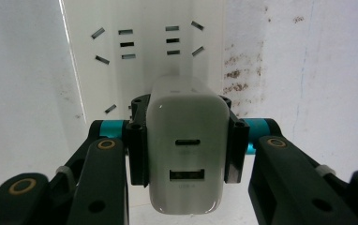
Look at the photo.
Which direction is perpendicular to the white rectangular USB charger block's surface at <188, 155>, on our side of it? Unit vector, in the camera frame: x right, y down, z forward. (0.12, 0.27, -0.96)
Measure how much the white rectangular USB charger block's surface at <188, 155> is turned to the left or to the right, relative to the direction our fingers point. Right by 1°.
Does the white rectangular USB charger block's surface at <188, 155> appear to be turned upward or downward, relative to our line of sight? Down.
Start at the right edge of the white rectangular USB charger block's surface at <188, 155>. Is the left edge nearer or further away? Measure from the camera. Nearer.
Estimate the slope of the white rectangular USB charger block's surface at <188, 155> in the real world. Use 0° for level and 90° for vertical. 8°.
